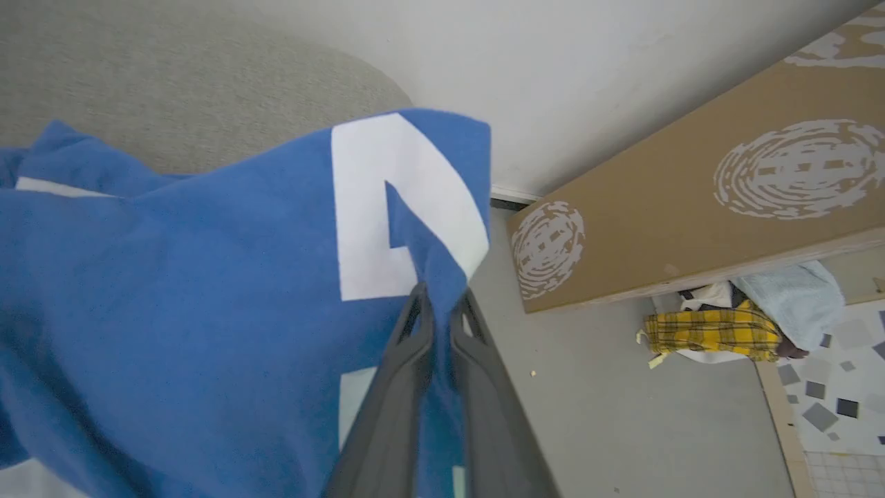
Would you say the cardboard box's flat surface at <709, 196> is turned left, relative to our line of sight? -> Yep.
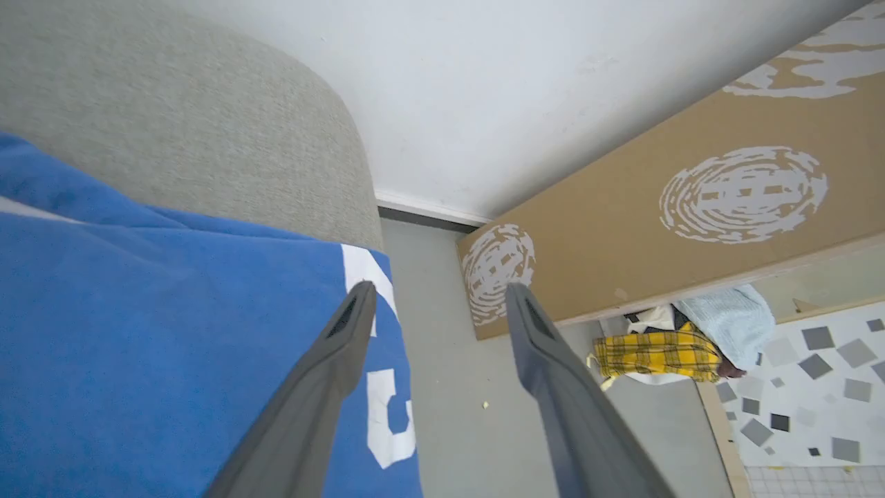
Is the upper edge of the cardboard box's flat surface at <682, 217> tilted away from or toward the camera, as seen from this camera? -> Away from the camera.
